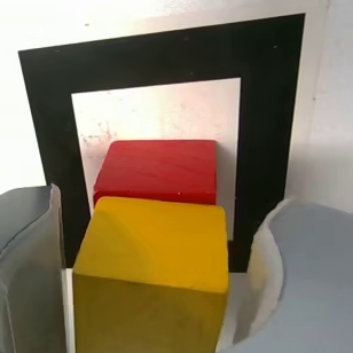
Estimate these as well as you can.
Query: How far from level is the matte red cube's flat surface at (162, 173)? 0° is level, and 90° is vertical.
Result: 89°
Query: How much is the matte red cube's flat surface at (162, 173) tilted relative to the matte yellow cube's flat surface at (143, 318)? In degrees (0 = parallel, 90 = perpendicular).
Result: 81°
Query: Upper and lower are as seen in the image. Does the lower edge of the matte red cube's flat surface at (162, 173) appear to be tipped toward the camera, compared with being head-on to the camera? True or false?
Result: true
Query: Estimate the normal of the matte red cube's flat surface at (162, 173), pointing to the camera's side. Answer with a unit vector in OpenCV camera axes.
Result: (0.02, -0.87, -0.49)
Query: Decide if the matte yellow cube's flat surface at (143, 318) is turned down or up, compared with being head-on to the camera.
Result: down
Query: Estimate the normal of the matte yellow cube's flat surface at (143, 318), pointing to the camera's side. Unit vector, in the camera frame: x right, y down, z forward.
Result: (-0.03, 0.34, -0.94)
